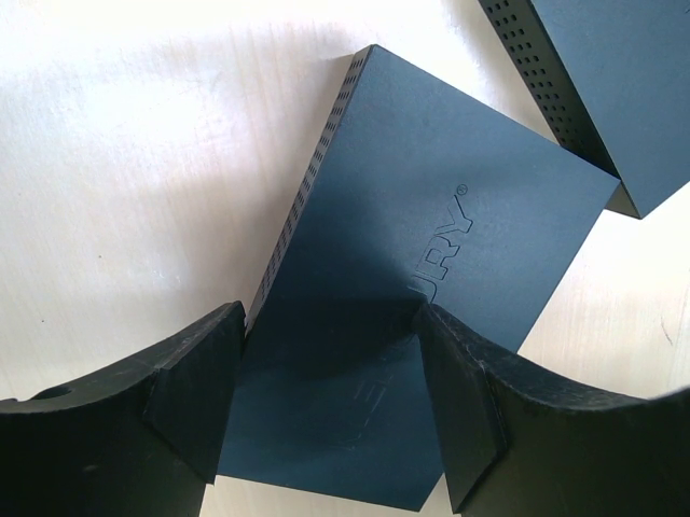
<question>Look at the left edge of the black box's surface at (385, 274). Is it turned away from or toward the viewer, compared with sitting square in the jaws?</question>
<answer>toward</answer>
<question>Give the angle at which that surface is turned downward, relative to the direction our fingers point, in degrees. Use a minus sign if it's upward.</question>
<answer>-31</answer>
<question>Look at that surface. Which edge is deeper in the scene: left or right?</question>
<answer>right</answer>
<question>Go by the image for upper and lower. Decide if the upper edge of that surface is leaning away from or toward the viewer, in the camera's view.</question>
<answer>toward</answer>
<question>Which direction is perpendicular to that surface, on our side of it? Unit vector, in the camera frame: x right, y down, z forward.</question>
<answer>[0.17, 0.33, -0.93]</answer>
